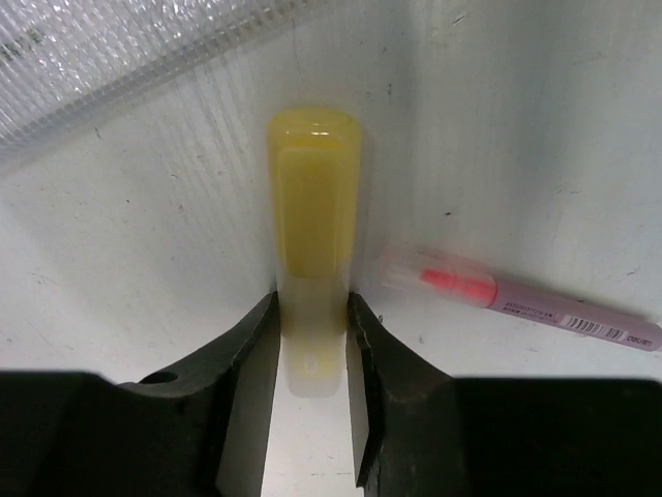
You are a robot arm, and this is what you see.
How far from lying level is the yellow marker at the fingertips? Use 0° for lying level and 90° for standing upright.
2 deg

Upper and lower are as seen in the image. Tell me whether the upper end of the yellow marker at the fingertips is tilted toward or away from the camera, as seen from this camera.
toward

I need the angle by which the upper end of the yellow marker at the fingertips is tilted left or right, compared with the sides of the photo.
left by 1 deg

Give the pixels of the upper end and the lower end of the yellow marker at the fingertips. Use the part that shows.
(311, 108) and (314, 396)

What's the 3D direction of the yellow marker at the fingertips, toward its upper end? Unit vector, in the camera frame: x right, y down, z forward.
x=0.02, y=-0.79, z=-0.61

